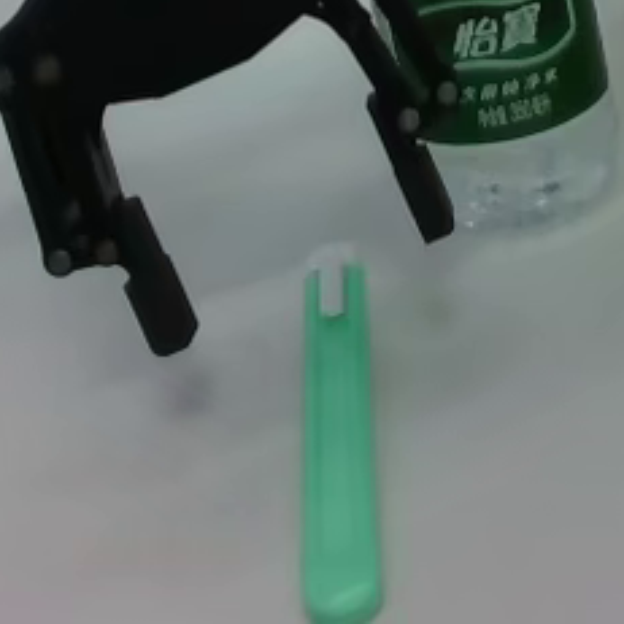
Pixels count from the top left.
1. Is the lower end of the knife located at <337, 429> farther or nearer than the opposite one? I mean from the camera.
nearer
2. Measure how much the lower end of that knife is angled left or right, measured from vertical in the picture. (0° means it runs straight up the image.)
right by 2 degrees
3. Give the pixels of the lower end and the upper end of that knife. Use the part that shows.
<342, 623> and <332, 247>
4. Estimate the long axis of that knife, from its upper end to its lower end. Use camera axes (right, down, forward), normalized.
[0.01, 0.56, -0.83]
